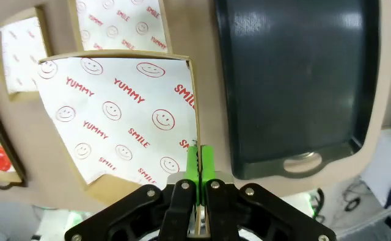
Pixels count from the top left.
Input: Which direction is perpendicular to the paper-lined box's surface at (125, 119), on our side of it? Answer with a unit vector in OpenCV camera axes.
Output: (-0.14, 0.51, -0.85)
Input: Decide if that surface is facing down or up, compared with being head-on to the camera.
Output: Down
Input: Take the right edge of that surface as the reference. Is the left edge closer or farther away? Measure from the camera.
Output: Farther away
